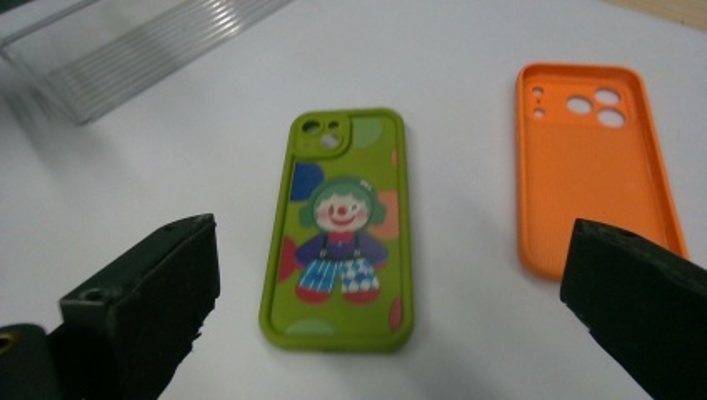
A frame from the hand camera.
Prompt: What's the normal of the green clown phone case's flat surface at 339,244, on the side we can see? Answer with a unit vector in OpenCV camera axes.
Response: (-0.12, -0.52, -0.85)

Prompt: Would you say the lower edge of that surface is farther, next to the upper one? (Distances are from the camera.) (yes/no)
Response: no

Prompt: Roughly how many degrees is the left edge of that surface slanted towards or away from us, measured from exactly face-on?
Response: away from us by 10 degrees

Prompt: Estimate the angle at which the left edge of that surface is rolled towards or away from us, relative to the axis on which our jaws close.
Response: away from us by 7 degrees

